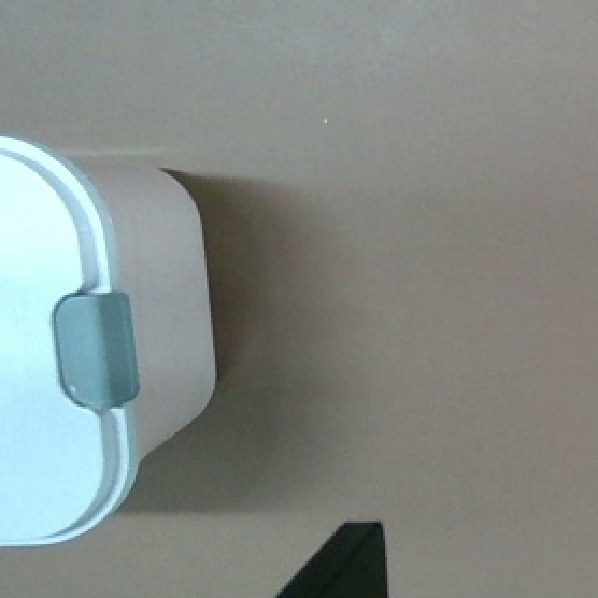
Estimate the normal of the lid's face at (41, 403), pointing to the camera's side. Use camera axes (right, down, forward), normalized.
x=-0.42, y=0.20, z=-0.88
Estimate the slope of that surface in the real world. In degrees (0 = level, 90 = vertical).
1°
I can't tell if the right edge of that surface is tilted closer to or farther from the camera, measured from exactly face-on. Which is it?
closer
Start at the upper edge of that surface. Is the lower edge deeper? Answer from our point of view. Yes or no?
yes
